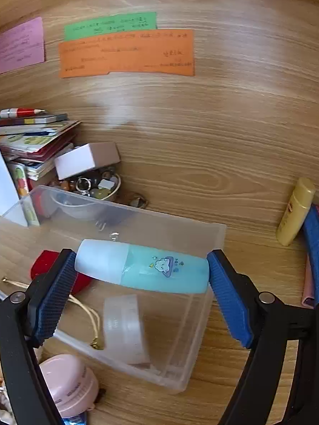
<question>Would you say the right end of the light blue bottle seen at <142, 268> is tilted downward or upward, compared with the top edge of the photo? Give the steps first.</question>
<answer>Ends: right <208, 278>; left <76, 254>
Result: down</answer>
